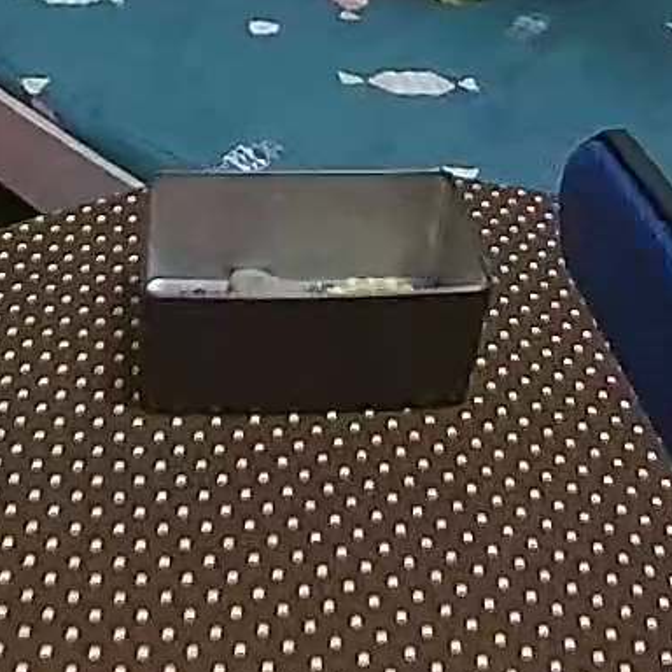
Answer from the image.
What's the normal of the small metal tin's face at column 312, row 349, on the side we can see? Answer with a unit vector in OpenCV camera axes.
x=0.12, y=0.65, z=-0.75
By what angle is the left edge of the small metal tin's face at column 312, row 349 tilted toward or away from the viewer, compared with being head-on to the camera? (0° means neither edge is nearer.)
8 degrees toward the viewer
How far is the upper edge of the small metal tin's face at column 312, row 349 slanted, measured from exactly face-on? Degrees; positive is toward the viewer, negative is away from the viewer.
42
